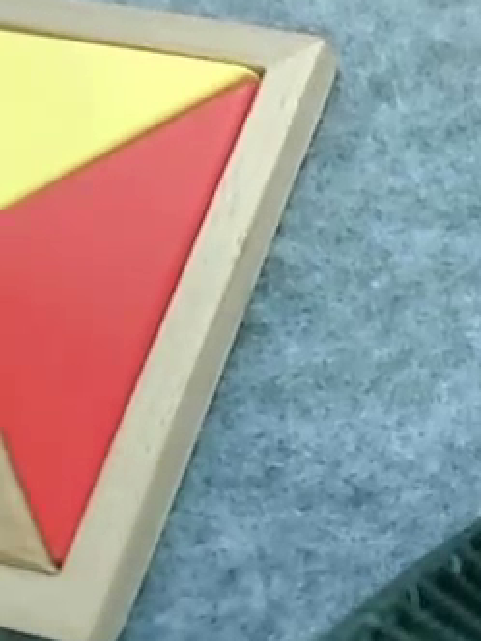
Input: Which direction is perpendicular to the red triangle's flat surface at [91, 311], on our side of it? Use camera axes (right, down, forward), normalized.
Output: [-0.40, -0.33, -0.85]
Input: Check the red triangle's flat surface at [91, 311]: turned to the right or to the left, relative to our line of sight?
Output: Left.
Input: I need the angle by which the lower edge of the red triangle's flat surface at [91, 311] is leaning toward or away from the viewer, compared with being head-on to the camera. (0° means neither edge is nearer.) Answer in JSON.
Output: {"direction": "toward", "degrees": 23}
